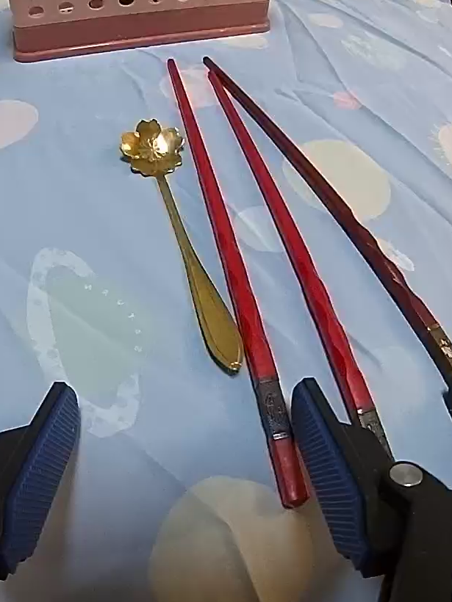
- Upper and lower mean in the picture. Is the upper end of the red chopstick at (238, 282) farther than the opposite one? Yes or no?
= yes
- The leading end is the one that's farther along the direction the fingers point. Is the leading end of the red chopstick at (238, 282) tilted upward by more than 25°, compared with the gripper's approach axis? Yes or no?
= yes
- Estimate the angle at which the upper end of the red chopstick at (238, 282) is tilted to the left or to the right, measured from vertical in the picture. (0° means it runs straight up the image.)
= 16° left
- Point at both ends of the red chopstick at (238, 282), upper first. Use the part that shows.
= (169, 59) and (297, 506)
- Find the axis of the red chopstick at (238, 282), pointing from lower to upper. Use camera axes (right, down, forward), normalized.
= [-0.22, -0.83, 0.51]
